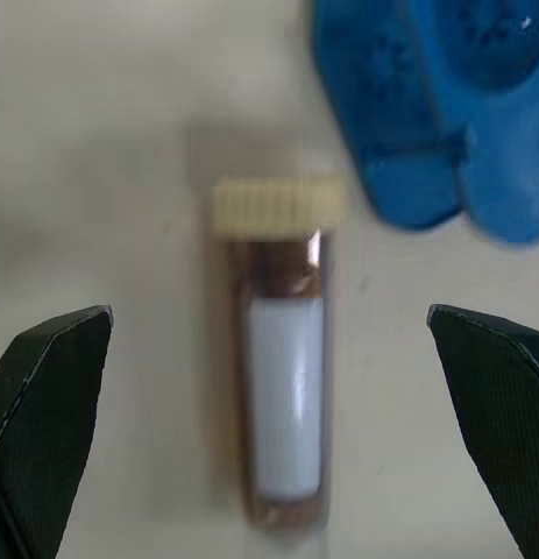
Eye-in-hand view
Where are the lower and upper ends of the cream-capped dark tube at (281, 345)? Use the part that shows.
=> (287, 528) and (276, 178)
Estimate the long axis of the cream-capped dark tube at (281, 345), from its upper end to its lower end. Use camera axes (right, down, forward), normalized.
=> x=0.04, y=0.95, z=0.31
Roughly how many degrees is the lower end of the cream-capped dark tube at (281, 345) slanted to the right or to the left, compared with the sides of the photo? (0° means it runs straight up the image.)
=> right by 2 deg
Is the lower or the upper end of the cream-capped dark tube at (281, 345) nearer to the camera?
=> upper
